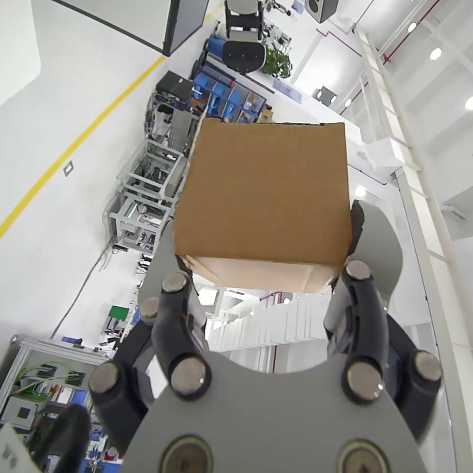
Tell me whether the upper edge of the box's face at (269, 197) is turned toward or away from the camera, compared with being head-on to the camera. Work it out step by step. Normal (right, down, forward): x=-0.19, y=-0.41, z=-0.89
Result: away
